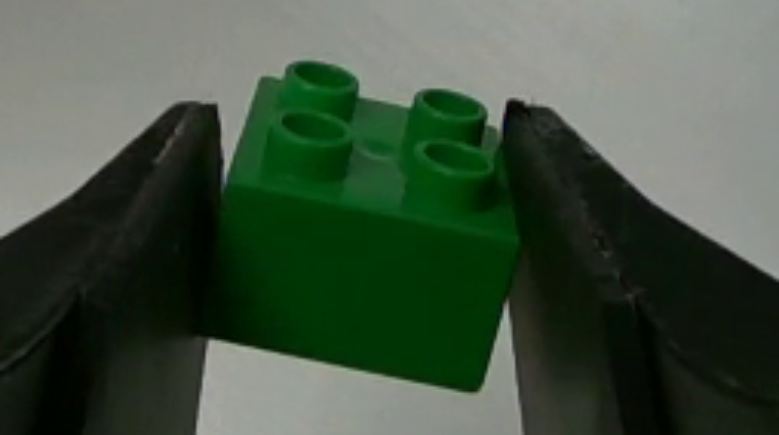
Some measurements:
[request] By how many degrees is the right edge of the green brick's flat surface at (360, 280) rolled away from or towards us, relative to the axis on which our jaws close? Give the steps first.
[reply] Normal (right, down, forward): [-0.07, 0.52, -0.85]
Line between the fingertips: [1.00, -0.01, 0.01]
Result: towards us by 5°
